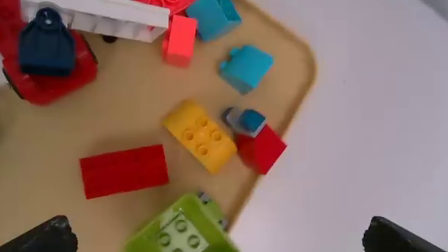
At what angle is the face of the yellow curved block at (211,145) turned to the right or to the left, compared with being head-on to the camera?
1° to the right.
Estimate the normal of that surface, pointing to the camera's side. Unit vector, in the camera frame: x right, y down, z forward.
x=0.06, y=-0.05, z=-1.00
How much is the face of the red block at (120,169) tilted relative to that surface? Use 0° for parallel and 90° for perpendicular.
10°.
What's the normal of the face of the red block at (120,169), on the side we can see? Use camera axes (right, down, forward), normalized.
x=0.22, y=-0.04, z=-0.97
